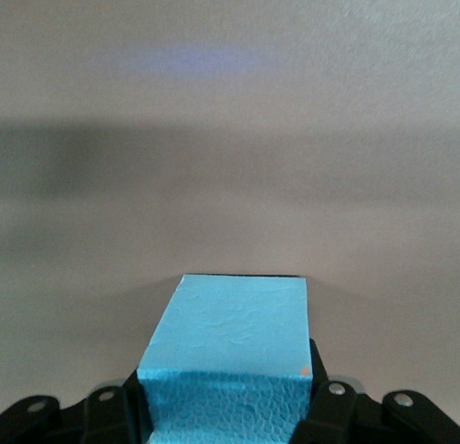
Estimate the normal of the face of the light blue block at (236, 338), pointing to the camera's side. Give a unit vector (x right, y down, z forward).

x=-0.02, y=-0.92, z=-0.38

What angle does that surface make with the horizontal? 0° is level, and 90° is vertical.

90°

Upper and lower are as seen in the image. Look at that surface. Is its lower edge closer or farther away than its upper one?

closer

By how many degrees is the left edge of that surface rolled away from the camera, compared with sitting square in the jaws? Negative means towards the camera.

-1

